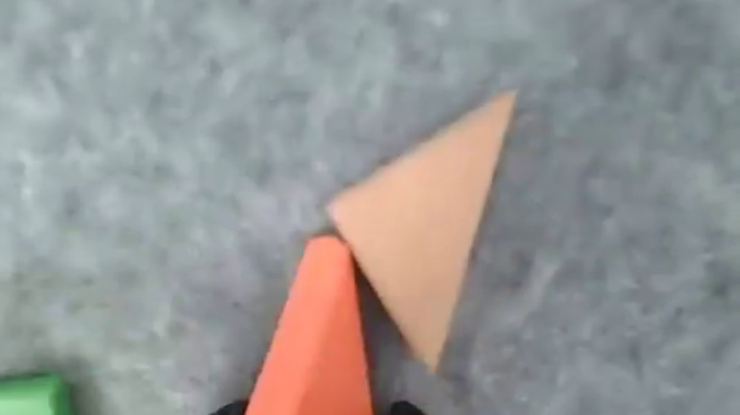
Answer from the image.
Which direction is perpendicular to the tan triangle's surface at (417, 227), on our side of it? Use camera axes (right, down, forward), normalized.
[0.14, 0.09, -0.99]
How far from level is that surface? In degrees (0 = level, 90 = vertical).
2°
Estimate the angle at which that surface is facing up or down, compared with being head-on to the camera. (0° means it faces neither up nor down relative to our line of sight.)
down by 7°
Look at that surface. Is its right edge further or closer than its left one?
further
